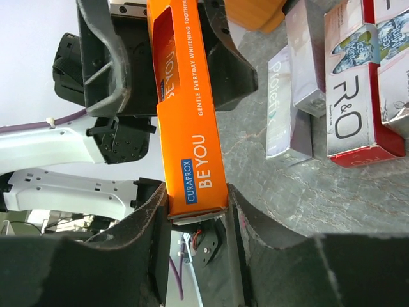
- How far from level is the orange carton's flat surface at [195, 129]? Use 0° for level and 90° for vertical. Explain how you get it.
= Normal (right, down, forward): (0.02, -0.25, -0.97)
Up: (-0.88, -0.28, -0.38)
Result: 65 degrees.
